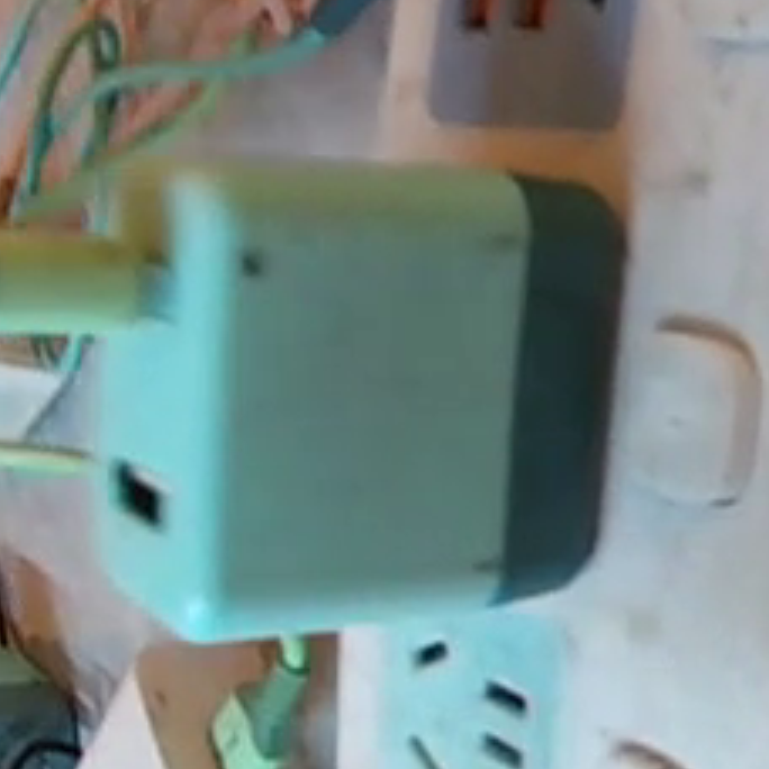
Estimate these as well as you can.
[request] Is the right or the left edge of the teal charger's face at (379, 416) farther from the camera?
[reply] Right
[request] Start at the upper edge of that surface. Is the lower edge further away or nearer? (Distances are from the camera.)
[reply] Further away
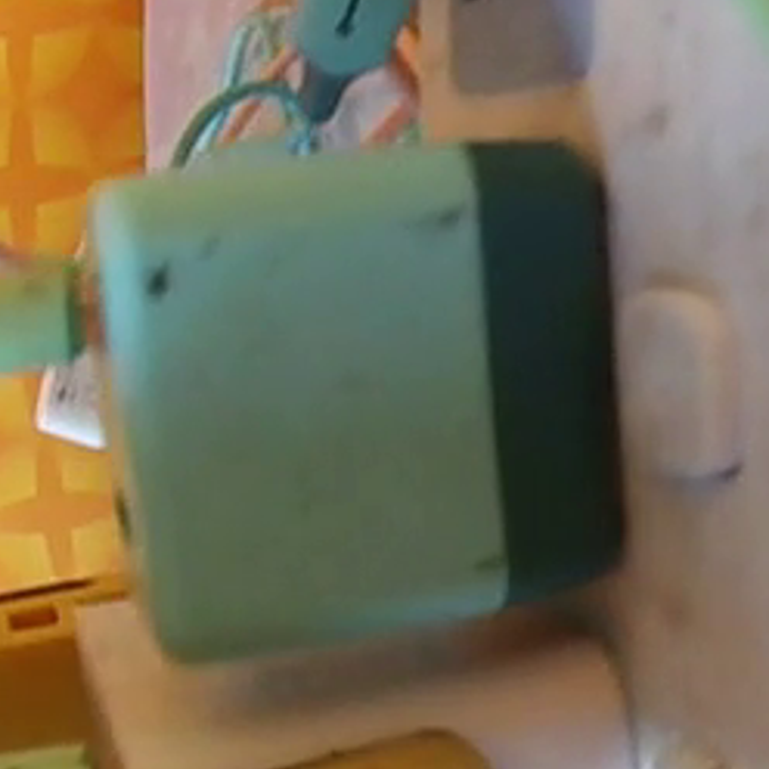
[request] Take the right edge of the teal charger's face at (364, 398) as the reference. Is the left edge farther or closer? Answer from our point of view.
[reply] Closer
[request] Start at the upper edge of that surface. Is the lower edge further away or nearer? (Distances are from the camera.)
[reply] Further away
